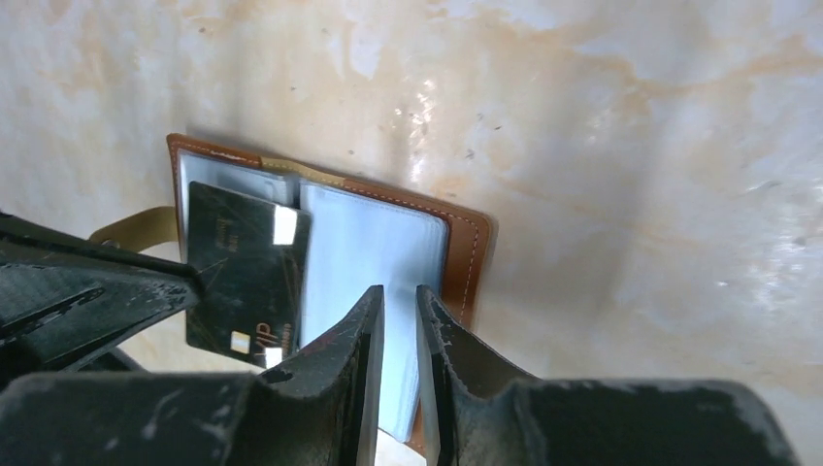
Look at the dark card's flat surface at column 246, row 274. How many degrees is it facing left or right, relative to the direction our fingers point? Left by 17 degrees
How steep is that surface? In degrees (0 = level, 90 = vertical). 16 degrees
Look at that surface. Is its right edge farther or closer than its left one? Closer
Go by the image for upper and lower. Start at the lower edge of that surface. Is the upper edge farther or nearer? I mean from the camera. Nearer
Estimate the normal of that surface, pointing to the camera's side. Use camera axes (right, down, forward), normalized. (-0.26, 0.32, -0.91)
